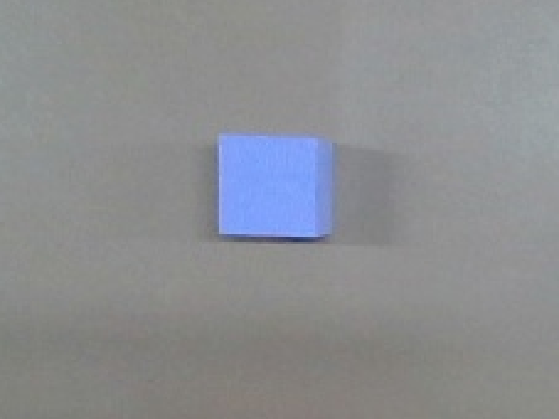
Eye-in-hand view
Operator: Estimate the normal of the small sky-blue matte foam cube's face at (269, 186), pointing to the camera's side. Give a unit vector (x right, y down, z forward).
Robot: [-0.23, 0.04, -0.97]
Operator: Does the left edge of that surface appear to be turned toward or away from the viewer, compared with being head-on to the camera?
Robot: Away.
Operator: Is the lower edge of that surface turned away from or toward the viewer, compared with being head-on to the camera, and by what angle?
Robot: 1 degree away.
